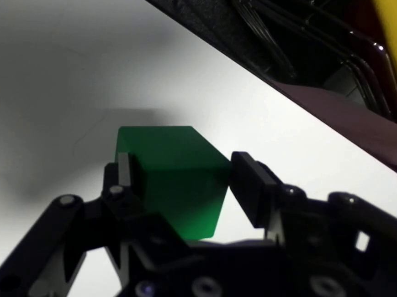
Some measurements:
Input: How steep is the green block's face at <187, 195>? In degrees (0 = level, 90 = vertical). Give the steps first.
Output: Normal (right, down, forward): [0.38, 0.47, -0.80]
Up: [0.38, 0.62, -0.68]
Result: 11 degrees
